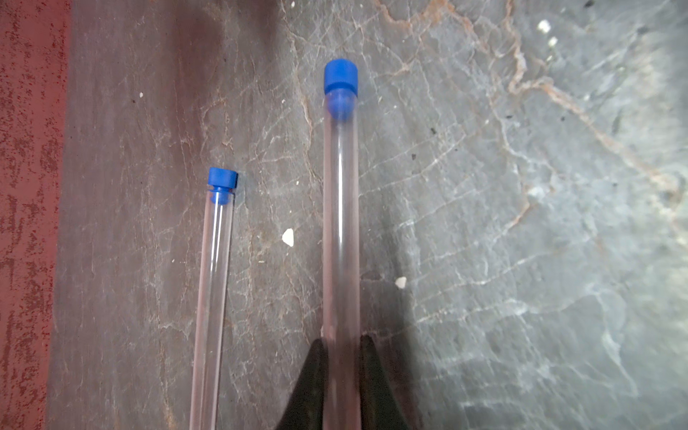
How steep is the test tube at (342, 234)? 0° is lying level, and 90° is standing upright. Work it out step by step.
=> Ends: lower (340, 429); upper (344, 58)
Axis, upper to lower (right, down, forward): (-0.01, 0.98, -0.19)
Up: (-0.50, -0.07, -0.86)
Result: 6°.
